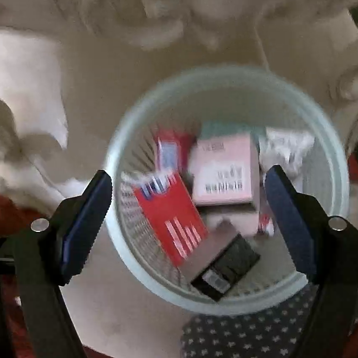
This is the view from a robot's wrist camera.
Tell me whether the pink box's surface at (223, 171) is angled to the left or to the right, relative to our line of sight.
left
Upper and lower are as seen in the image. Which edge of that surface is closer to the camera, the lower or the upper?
lower
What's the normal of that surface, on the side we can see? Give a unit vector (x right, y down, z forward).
(-0.44, -0.36, -0.83)
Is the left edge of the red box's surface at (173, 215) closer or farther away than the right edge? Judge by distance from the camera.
closer
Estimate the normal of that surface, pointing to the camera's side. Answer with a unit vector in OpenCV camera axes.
(0.27, 0.01, -0.96)
